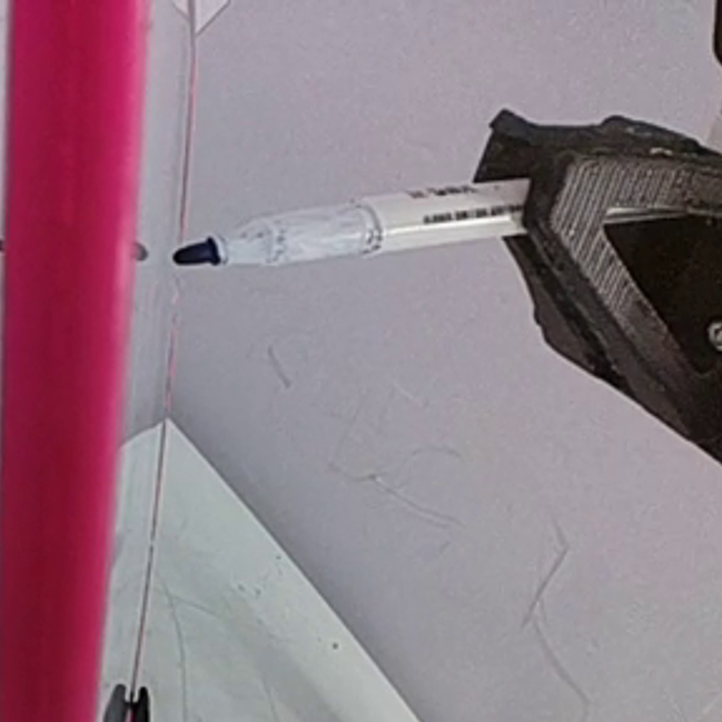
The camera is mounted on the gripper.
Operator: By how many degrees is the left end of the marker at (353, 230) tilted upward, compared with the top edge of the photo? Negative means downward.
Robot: -9
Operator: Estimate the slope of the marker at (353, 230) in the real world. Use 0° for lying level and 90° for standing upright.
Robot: 46°
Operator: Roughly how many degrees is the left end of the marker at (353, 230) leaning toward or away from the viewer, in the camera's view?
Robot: toward by 31°
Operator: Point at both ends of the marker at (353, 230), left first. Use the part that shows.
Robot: (176, 263) and (532, 205)
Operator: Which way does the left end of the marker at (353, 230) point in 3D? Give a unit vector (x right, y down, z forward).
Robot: x=-0.85, y=0.21, z=-0.48
